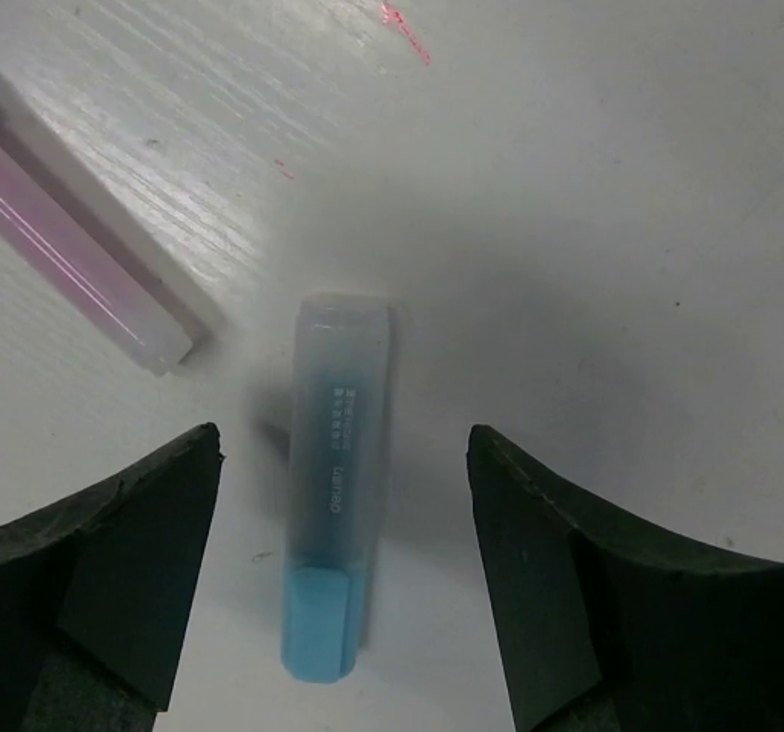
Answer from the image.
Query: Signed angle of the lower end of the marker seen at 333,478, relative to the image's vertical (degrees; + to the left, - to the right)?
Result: 4
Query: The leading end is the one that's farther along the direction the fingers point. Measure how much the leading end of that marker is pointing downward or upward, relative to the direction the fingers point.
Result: 53 degrees up
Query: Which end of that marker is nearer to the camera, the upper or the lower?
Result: upper
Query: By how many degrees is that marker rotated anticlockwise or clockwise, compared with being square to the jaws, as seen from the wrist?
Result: 5 degrees clockwise
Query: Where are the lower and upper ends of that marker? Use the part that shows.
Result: 320,682 and 344,296
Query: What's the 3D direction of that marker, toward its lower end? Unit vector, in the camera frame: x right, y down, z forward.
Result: (-0.08, 0.97, 0.23)
